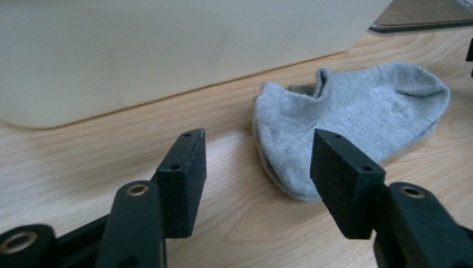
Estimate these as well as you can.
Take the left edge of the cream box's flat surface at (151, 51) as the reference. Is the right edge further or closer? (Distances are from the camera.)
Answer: Further.
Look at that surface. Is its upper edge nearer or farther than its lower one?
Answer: Nearer.
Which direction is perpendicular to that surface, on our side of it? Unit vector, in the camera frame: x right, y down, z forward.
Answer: x=0.47, y=0.84, z=-0.27
